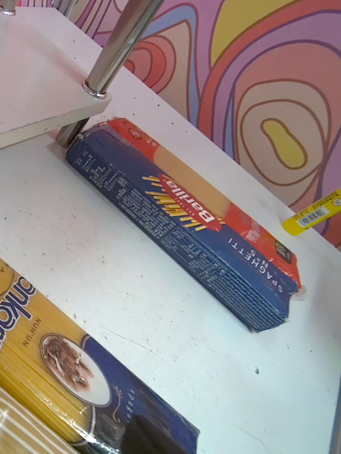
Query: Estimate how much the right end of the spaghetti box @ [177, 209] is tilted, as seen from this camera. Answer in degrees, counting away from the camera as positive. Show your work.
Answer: Ends: right [299, 312]; left [83, 129]
Axis, left to right (right, down, forward): (0.71, 0.69, 0.16)
Result: 9
